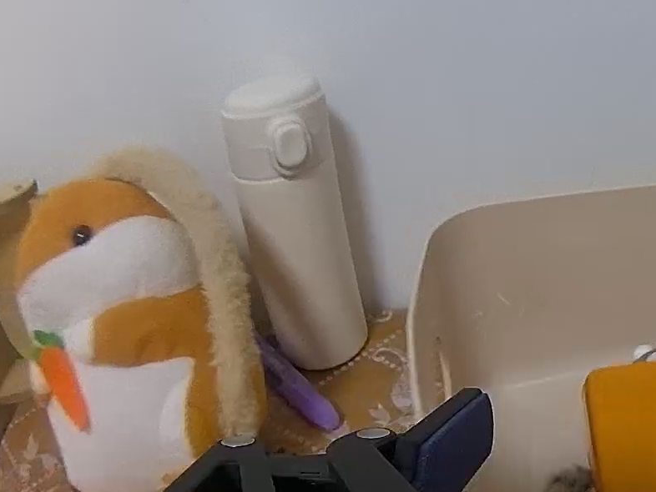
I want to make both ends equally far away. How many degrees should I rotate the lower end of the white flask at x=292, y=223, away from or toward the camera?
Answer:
turn it toward the camera by 27°
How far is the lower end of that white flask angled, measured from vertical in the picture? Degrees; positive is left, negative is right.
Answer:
-12
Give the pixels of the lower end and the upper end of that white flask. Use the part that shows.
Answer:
x=330, y=366 and x=267, y=78
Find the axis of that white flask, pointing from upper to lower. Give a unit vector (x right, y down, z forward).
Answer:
(0.19, 0.86, 0.47)
